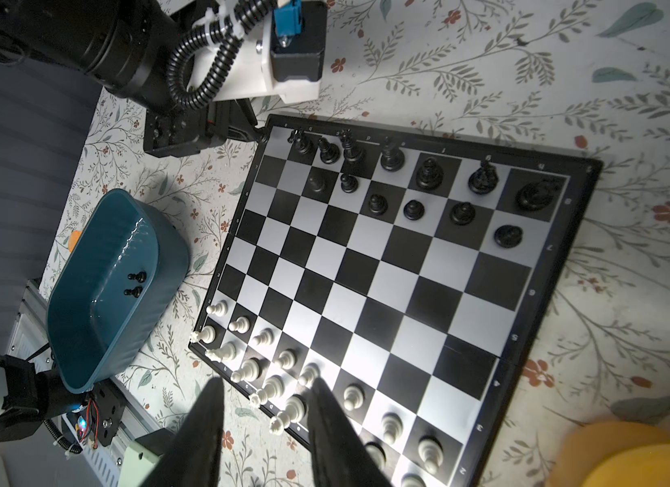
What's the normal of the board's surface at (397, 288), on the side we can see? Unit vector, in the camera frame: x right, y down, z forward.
x=-0.27, y=-0.13, z=-0.95
